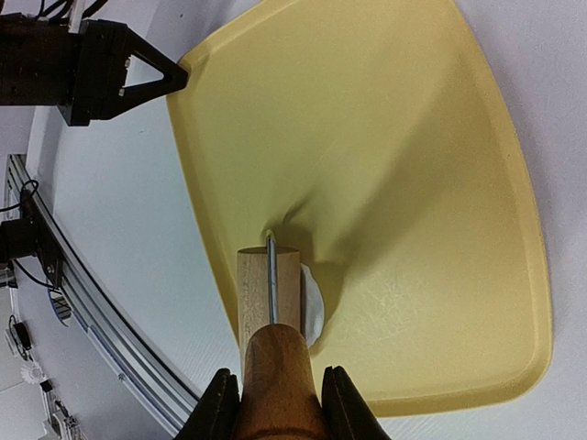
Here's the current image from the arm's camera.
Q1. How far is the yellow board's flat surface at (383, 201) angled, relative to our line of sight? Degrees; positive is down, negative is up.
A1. 6

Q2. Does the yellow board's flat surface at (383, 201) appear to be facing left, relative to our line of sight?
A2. yes

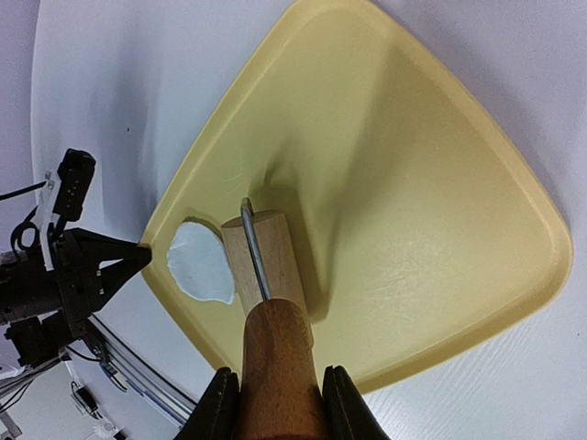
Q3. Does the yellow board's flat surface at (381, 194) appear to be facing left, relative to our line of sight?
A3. yes

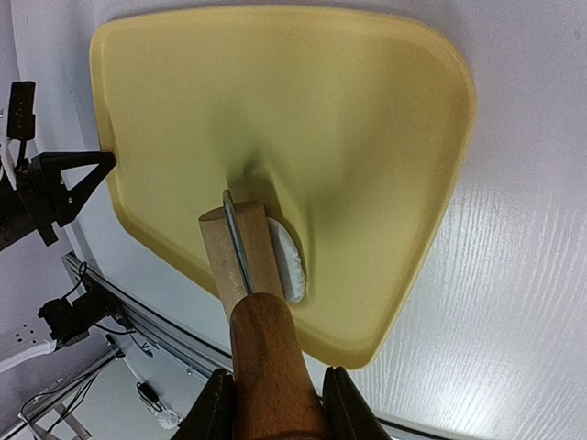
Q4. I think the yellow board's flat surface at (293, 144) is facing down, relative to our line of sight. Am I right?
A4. yes

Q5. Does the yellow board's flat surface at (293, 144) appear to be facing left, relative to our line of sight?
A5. yes

